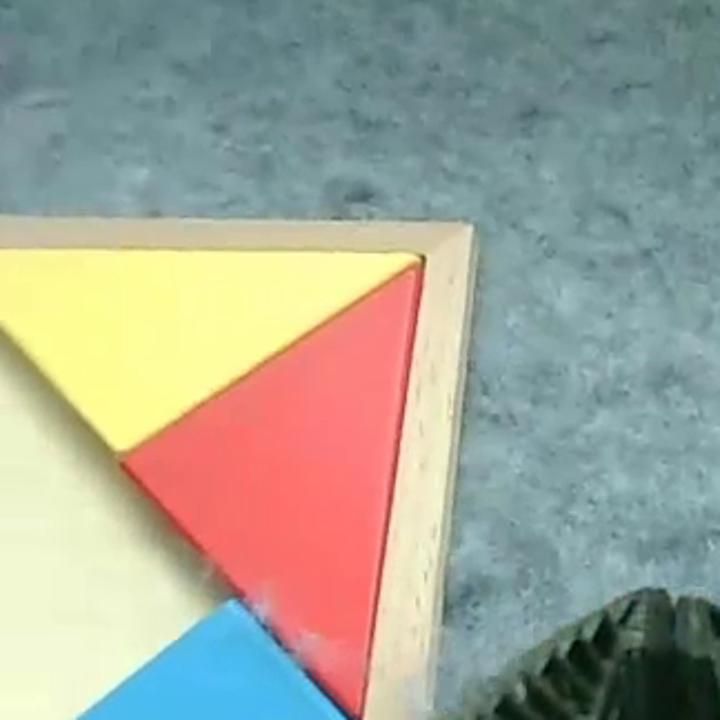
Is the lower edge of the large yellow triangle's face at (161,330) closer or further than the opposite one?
Closer.

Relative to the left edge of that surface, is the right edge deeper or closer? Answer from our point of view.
Closer.

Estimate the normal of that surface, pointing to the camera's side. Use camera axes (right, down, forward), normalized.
(-0.21, -0.59, -0.78)

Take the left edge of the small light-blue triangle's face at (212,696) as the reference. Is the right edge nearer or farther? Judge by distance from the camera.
Nearer.

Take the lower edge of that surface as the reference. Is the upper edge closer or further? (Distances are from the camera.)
Further.

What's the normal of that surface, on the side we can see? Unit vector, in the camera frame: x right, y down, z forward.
(-0.21, -0.57, -0.79)

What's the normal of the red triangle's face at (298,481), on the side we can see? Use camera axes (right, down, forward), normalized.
(-0.18, -0.58, -0.80)

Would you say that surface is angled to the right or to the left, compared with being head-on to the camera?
Left.

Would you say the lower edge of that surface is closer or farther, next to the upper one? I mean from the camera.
Closer.

